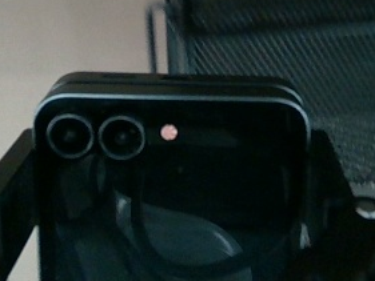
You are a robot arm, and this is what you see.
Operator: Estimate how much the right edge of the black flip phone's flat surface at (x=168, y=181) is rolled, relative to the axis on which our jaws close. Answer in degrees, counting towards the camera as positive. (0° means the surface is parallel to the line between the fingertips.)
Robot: -2
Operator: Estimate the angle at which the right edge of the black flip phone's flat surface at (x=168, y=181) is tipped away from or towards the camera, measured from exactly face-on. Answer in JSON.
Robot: {"direction": "towards", "degrees": 2}
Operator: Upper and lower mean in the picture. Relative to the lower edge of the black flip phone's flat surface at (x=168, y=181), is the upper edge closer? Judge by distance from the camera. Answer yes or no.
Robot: yes
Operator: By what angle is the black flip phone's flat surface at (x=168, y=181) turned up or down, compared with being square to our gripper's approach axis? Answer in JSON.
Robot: {"direction": "none", "degrees": 0}
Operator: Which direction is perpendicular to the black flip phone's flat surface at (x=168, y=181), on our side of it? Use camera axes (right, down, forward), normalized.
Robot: (0.00, 0.43, -0.90)
